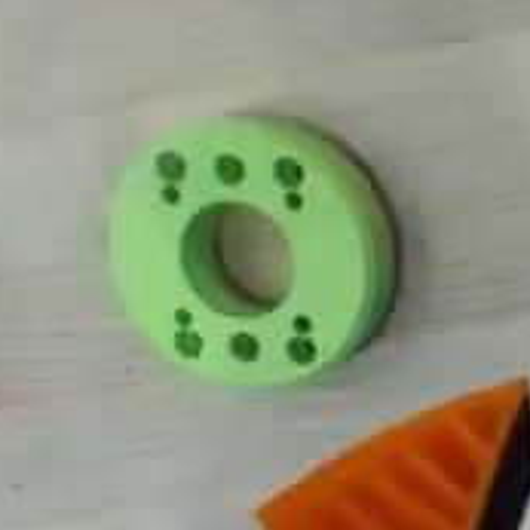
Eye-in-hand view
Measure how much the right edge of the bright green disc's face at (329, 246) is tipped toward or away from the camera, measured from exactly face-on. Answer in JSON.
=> {"direction": "toward", "degrees": 27}
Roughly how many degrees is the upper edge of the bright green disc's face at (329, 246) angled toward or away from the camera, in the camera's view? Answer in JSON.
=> {"direction": "toward", "degrees": 10}
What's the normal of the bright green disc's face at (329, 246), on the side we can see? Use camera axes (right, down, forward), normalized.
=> x=-0.49, y=0.17, z=-0.86
